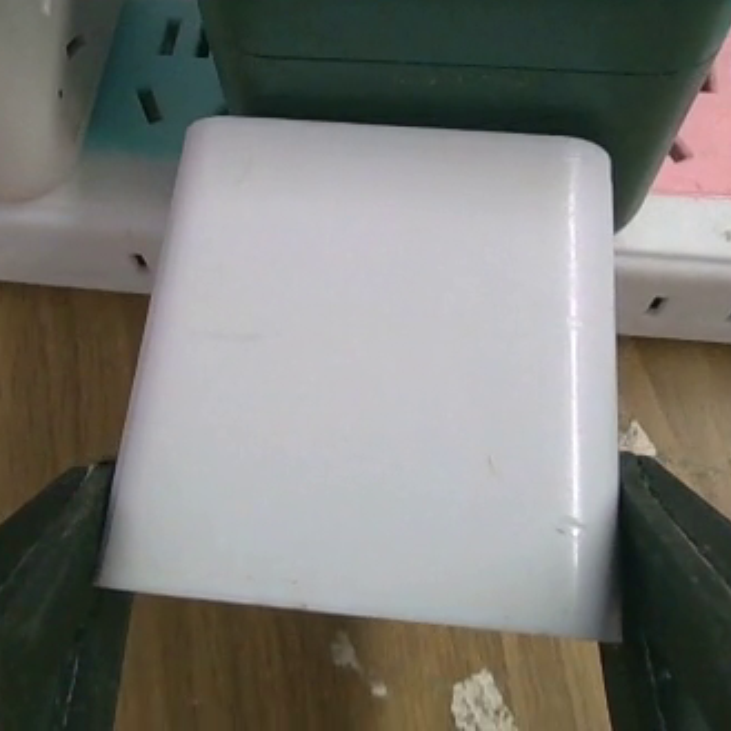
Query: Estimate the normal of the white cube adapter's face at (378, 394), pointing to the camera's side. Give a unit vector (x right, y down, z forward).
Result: [-0.04, -0.24, -0.97]
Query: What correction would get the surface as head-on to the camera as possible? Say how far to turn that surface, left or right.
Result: turn it right by 1°
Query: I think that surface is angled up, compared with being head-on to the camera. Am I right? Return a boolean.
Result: true
